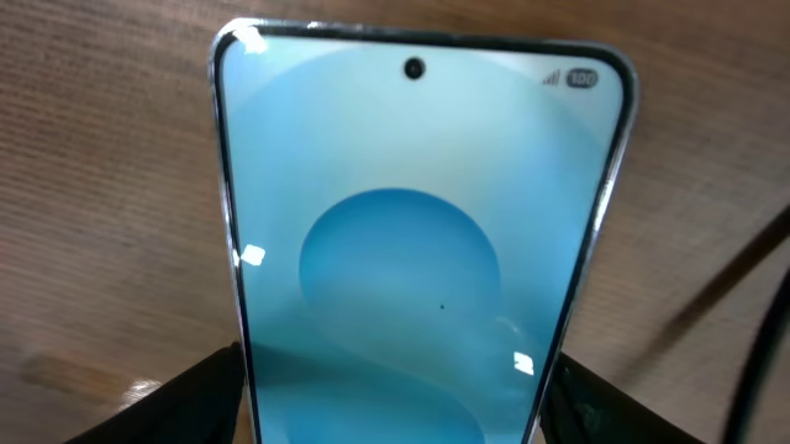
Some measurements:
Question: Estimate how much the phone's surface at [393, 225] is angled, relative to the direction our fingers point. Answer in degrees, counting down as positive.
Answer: -3

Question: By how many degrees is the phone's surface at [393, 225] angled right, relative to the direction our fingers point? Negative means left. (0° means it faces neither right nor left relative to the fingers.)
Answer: -3

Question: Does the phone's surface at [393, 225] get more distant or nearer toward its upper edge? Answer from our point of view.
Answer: Nearer.

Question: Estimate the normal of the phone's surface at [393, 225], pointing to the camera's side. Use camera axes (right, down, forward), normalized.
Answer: (-0.05, 0.37, -0.93)

